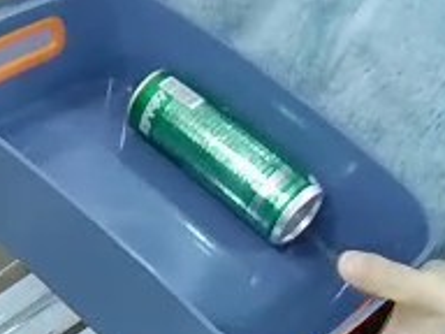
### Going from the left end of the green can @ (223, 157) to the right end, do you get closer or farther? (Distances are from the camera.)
Closer.

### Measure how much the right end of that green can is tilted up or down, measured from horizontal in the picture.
37° down.

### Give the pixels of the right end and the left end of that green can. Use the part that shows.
(308, 226) and (134, 92)

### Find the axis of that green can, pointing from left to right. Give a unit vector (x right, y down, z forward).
x=0.74, y=0.57, z=-0.34

